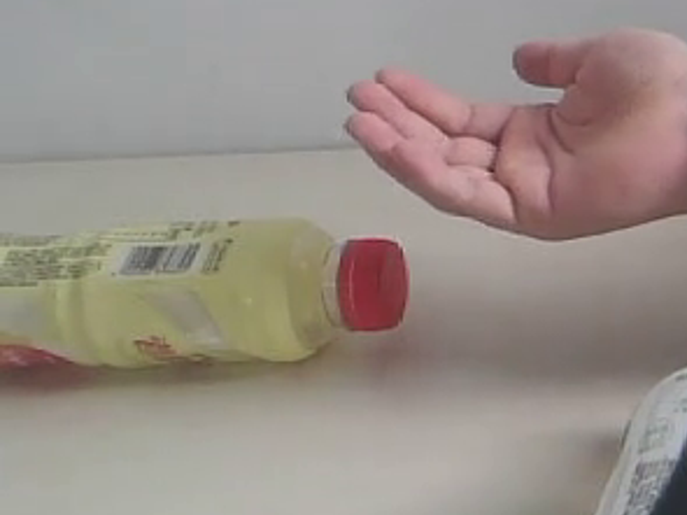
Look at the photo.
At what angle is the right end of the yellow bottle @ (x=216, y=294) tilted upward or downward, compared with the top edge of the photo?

Up by 3°

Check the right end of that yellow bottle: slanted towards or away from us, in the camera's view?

Towards

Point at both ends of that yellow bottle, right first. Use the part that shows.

(x=405, y=283) and (x=0, y=306)

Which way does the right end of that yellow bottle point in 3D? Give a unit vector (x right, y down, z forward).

x=0.96, y=-0.04, z=-0.27

